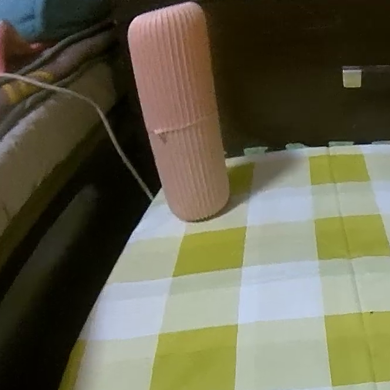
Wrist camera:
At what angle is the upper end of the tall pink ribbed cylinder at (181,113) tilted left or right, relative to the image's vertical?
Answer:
11° left
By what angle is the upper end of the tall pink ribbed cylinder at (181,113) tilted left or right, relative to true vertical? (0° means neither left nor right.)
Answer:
1° left
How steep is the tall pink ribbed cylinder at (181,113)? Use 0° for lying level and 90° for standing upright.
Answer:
88°
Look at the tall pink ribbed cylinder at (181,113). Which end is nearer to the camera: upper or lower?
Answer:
upper
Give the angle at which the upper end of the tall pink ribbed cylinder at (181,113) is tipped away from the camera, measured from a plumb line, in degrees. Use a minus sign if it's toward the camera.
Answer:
-2
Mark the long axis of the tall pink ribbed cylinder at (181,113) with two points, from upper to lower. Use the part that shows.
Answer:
(163,7) and (206,219)
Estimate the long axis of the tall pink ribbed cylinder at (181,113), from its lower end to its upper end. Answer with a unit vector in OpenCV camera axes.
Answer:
(-0.24, -0.84, -0.48)
